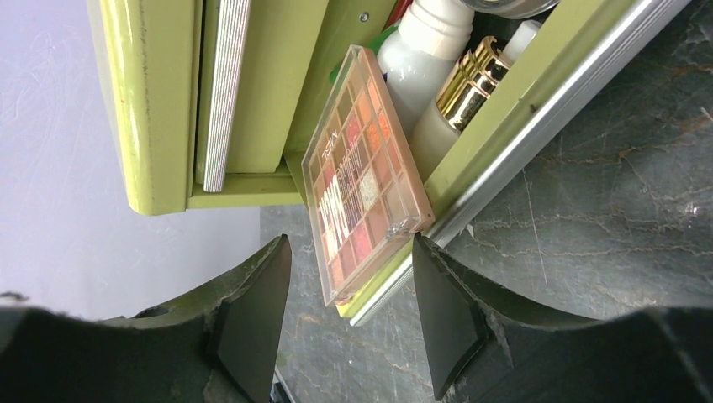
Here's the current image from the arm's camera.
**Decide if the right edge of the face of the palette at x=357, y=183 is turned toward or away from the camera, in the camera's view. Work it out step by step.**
Normal (right, down, forward): (-0.89, -0.05, -0.45)
Result: toward the camera

